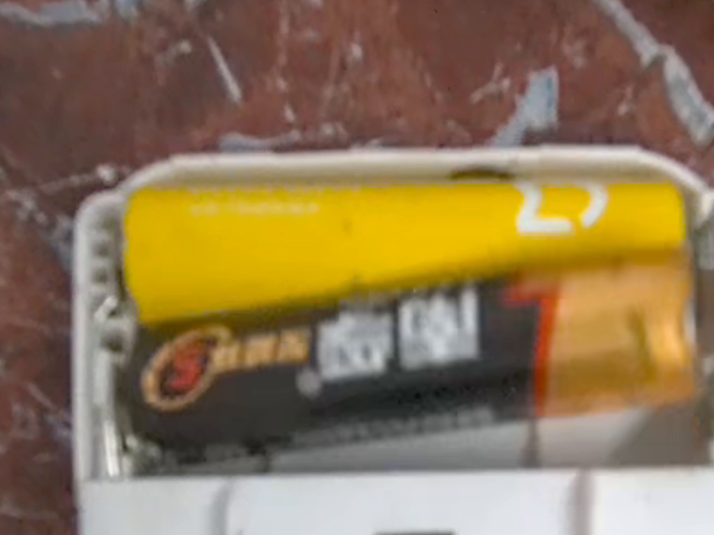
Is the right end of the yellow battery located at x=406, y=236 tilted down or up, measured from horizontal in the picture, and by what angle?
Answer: up by 5 deg
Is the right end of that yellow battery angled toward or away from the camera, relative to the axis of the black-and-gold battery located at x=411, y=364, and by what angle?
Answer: away by 3 deg
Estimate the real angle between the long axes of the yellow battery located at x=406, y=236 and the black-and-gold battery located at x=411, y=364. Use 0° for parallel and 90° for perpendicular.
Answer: 4 deg
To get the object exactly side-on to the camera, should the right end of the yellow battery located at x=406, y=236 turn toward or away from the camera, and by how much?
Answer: turn it away from the camera by 3 deg
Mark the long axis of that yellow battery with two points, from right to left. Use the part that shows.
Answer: x=687, y=211 and x=123, y=263
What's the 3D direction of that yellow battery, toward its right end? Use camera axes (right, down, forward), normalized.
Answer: x=0.99, y=-0.09, z=-0.08
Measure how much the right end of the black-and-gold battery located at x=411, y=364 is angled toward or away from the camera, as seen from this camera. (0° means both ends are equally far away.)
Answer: toward by 6 deg
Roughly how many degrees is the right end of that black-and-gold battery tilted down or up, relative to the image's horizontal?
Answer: up by 8 deg
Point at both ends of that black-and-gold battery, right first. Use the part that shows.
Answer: x=696, y=325 and x=124, y=404
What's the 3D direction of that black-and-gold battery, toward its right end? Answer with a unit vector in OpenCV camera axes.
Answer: x=0.98, y=-0.14, z=-0.14
